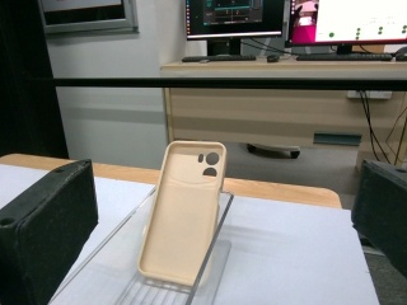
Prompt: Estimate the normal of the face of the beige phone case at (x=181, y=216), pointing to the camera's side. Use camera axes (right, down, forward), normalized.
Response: x=-0.19, y=-0.51, z=-0.84

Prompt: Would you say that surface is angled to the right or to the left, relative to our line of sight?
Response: Left

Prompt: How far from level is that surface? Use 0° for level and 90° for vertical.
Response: 38°

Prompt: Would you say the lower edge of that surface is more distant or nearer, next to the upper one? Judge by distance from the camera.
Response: Nearer

